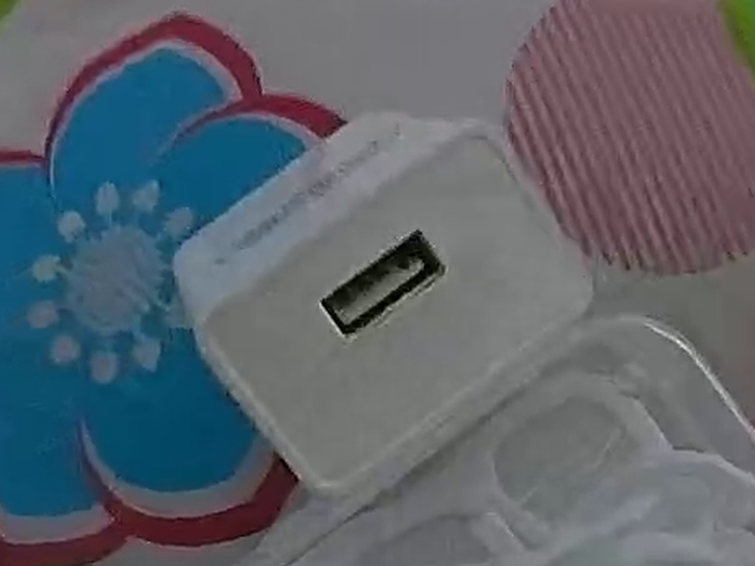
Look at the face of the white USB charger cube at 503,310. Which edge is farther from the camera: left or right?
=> right
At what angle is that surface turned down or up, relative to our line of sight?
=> 4 deg down
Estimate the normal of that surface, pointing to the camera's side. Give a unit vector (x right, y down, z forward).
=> (0.20, 0.04, -0.98)
